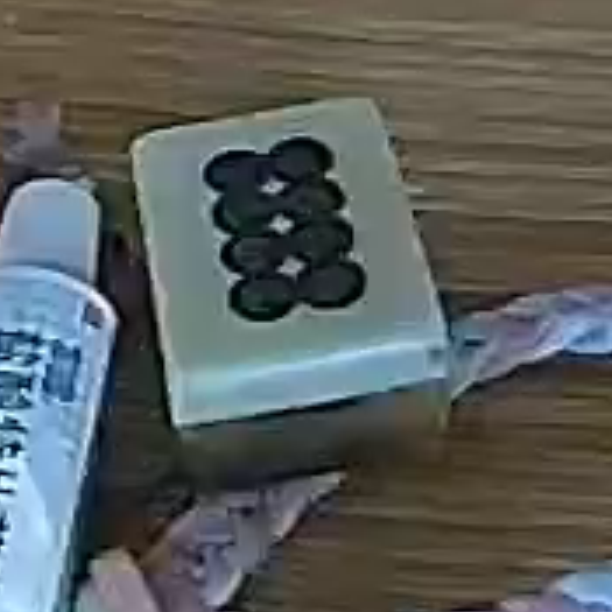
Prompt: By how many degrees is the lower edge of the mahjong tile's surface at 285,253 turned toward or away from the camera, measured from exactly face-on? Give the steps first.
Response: Normal (right, down, forward): x=-0.06, y=-0.66, z=-0.75
Result: 43 deg toward the camera

